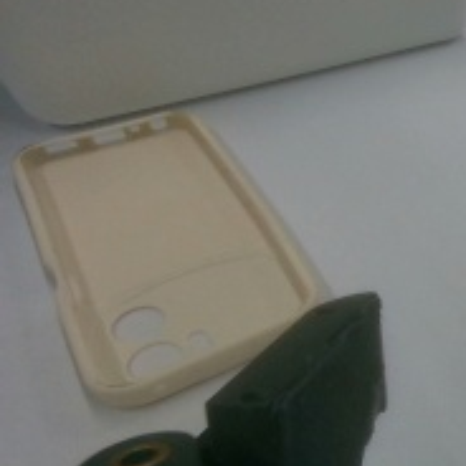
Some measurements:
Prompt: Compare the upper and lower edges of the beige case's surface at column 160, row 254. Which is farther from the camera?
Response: The upper edge

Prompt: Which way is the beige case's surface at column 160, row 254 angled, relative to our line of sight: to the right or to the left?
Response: To the left

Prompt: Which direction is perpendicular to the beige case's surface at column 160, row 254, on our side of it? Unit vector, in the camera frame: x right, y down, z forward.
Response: [-0.24, -0.72, -0.65]

